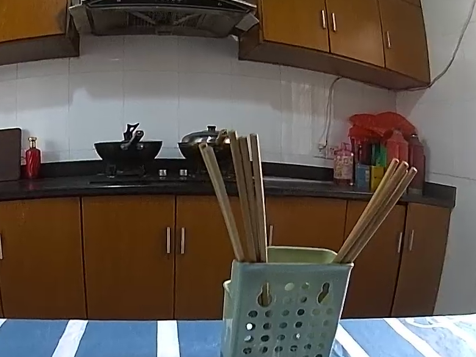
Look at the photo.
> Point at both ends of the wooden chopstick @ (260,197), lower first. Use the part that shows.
(264,261) and (253,133)
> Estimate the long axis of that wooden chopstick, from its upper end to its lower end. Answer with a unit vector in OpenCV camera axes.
[0.11, 0.91, 0.39]
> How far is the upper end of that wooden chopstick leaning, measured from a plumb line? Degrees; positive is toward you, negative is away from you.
21
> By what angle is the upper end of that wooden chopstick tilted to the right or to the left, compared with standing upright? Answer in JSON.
{"direction": "left", "degrees": 8}
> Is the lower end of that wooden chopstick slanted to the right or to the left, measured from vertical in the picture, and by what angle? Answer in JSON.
{"direction": "right", "degrees": 5}
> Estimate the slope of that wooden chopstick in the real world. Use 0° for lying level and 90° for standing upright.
67°
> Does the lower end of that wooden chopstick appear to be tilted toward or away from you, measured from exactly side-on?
away
